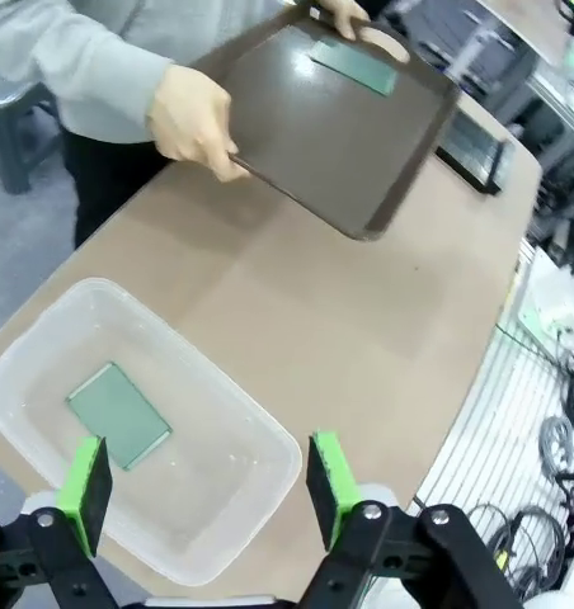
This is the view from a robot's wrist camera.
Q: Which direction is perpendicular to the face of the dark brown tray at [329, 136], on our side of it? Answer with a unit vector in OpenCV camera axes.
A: [0.22, -0.34, -0.91]
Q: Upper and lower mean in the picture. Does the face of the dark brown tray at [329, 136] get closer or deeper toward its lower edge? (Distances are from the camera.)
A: closer
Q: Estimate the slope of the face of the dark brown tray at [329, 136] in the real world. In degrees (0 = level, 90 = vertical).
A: 6°
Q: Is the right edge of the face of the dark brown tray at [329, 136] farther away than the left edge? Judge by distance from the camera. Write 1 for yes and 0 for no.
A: 1
